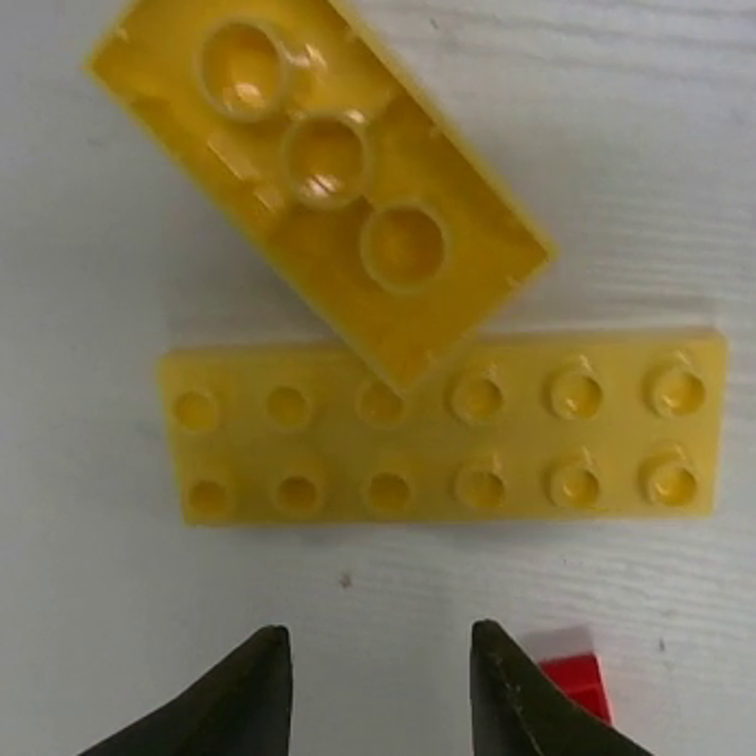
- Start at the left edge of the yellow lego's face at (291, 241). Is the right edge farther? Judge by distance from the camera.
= no
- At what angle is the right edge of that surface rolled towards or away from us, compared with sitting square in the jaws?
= towards by 2 degrees
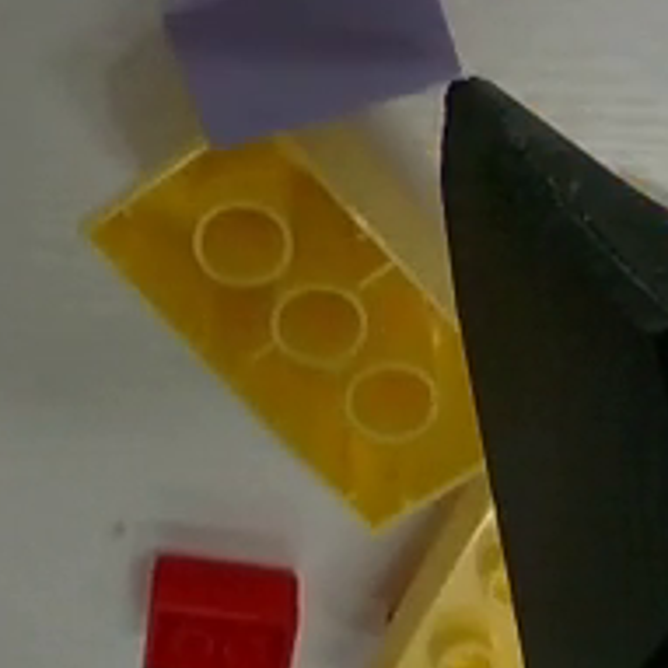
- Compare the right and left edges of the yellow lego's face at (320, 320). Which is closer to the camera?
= left
